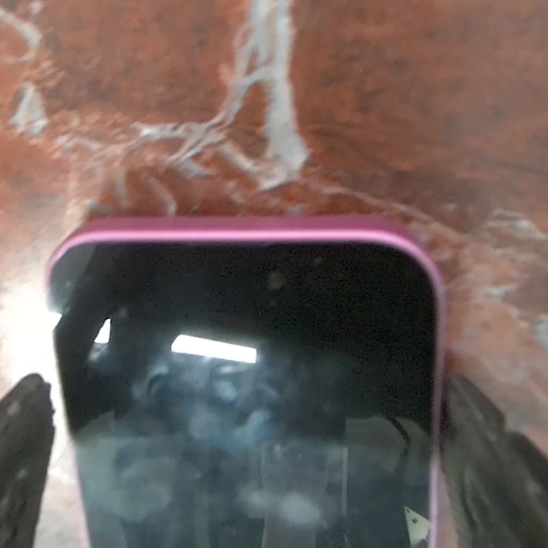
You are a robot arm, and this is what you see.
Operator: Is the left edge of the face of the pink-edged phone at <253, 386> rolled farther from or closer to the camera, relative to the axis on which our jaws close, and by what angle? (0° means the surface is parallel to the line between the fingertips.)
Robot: 5° farther
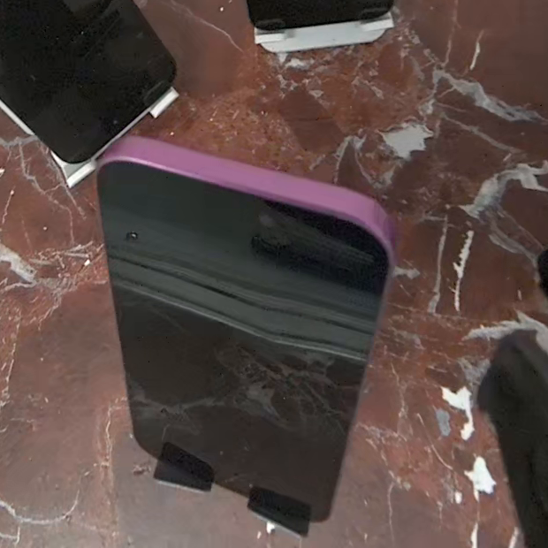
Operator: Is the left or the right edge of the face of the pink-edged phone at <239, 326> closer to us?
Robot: right
